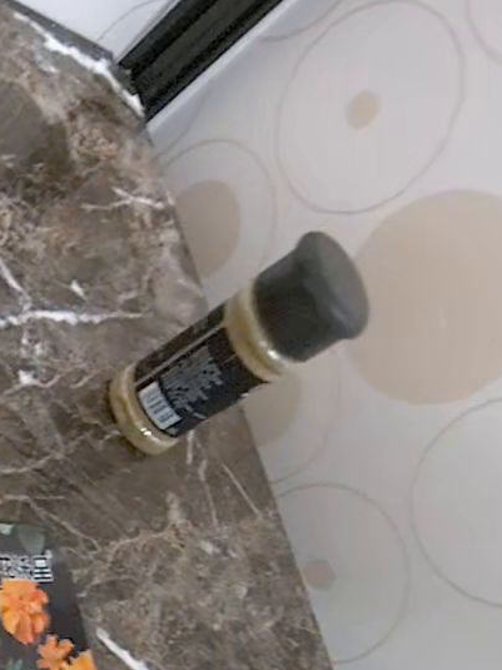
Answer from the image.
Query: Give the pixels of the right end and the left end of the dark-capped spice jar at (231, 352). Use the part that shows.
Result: (356, 265) and (119, 430)
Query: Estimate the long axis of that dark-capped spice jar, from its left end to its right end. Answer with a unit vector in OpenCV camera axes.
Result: [0.77, -0.49, -0.41]
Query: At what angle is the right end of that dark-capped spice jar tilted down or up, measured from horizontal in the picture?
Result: 35° up
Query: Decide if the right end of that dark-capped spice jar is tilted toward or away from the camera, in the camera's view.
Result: Toward the camera
